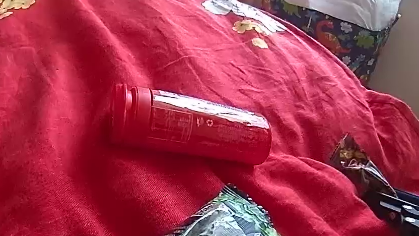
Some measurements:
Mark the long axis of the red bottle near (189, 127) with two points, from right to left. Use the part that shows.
(271, 145) and (106, 113)
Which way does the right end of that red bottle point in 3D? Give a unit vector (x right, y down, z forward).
(0.88, 0.20, 0.43)
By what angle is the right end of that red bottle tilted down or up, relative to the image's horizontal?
11 degrees down.
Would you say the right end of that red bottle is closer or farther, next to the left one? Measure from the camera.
Farther.
